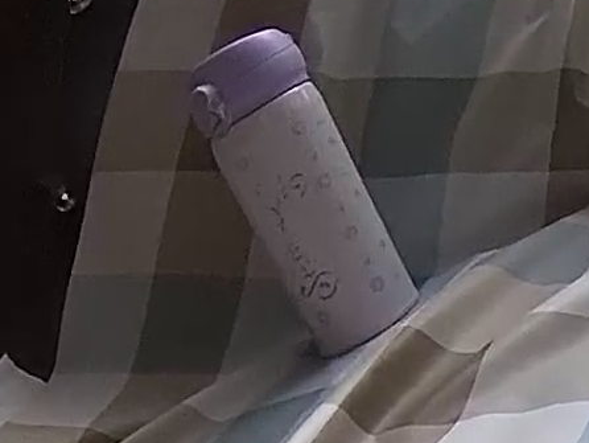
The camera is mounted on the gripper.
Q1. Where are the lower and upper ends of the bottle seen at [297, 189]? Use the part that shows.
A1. [379, 333] and [221, 47]

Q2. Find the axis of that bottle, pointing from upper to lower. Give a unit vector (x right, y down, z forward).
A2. [0.53, 0.85, 0.07]

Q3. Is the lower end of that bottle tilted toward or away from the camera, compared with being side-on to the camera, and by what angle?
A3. 3° away from the camera

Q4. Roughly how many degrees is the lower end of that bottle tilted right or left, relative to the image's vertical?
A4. 29° right

